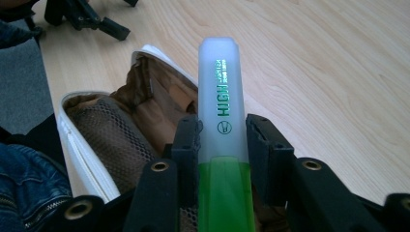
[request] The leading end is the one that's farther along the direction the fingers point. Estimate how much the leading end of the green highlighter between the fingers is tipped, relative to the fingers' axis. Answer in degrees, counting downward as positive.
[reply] -42
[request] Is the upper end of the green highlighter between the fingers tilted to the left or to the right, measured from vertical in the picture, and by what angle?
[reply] 4° left
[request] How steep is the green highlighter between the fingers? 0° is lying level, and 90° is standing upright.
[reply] 4°
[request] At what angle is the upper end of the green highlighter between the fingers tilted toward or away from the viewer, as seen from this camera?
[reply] 32° away
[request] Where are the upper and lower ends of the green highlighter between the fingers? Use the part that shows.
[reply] (216, 37) and (229, 231)
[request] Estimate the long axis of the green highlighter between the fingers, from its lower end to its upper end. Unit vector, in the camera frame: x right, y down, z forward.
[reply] (-0.02, -0.86, 0.50)
